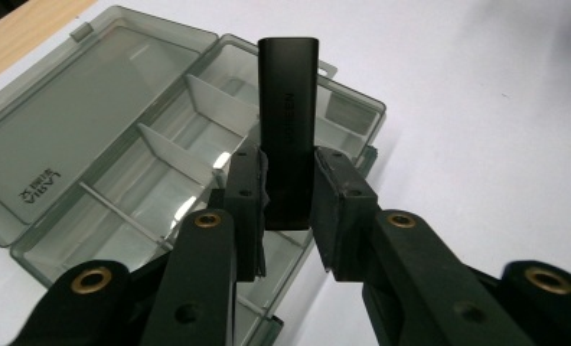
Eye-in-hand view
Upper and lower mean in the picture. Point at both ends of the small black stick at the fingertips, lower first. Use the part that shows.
(289, 230) and (288, 37)

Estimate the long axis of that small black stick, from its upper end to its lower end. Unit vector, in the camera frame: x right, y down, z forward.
(0.01, 0.93, 0.36)

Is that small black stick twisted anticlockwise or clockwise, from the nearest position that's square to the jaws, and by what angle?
anticlockwise by 2 degrees

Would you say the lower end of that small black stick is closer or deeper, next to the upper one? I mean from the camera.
deeper

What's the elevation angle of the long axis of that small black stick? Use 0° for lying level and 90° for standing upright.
48 degrees

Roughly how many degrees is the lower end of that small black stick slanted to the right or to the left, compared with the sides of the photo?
0 degrees

